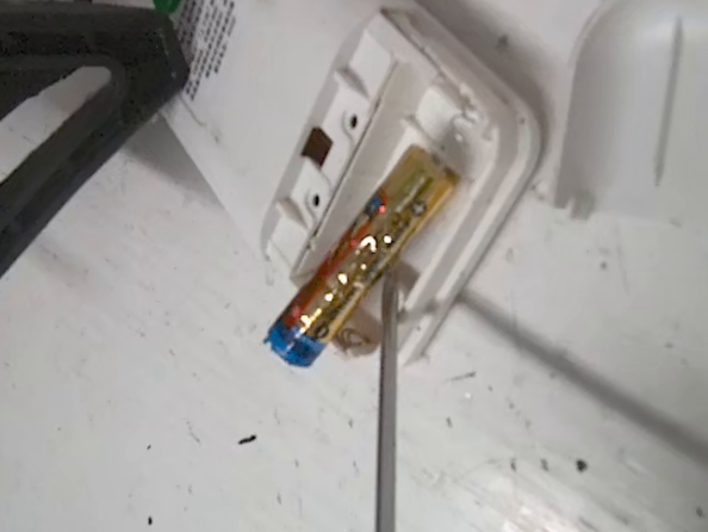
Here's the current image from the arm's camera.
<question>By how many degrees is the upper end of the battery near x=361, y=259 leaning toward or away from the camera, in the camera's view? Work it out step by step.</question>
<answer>Ends: upper x=440, y=156; lower x=283, y=360
Axis, lower to upper (right, down, forward): (0.60, -0.73, -0.34)
Result: 20 degrees toward.</answer>
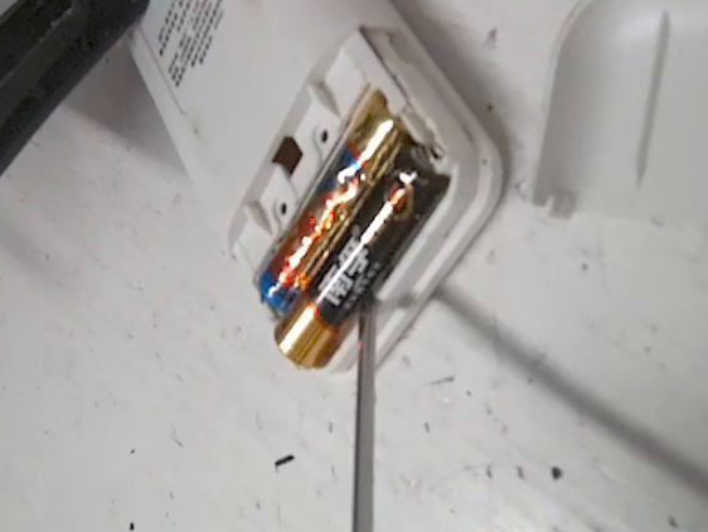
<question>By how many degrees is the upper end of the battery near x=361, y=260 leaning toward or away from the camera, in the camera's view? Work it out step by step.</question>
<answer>Ends: upper x=433, y=158; lower x=292, y=360
Axis, lower to upper (right, down, forward): (0.53, -0.72, -0.45)
Result: 27 degrees toward.</answer>
